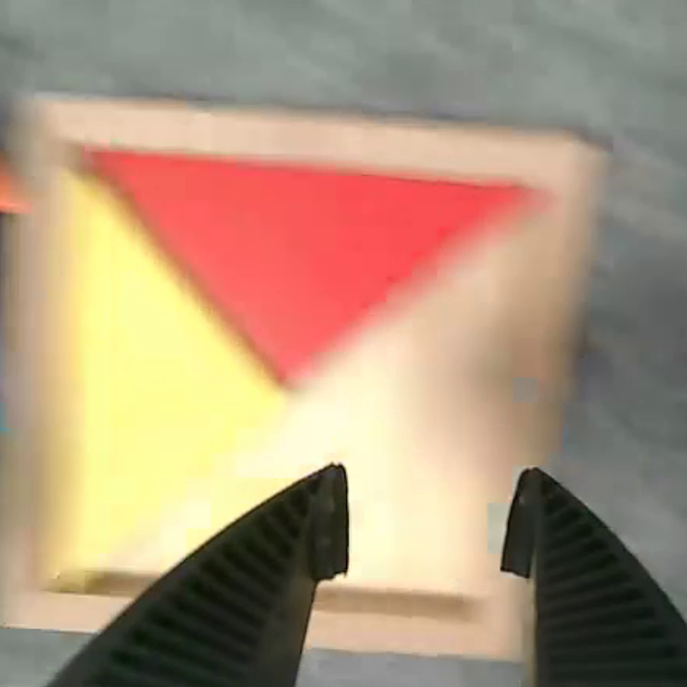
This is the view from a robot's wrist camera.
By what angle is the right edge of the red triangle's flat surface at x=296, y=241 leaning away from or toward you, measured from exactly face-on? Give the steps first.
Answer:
Normal (right, down, forward): (-0.07, 0.13, -0.99)
Result: 7° toward
